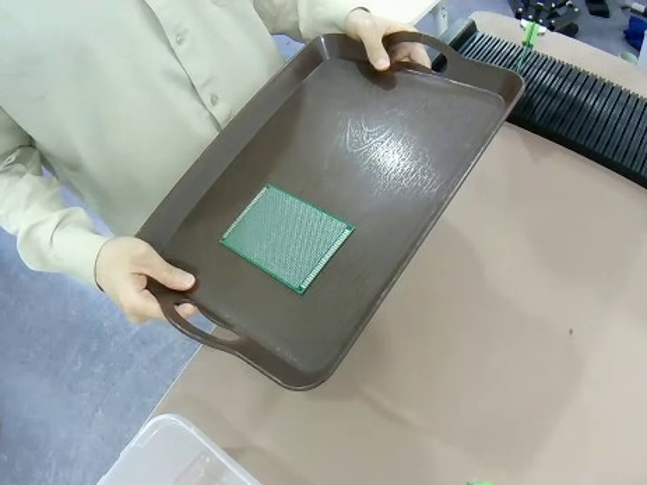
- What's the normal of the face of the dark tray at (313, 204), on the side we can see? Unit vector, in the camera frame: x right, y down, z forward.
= (-0.28, -0.50, -0.82)
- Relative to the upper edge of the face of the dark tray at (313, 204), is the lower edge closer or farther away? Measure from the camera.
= Closer
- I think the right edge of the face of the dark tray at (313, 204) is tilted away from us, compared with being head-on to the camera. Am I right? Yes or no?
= No
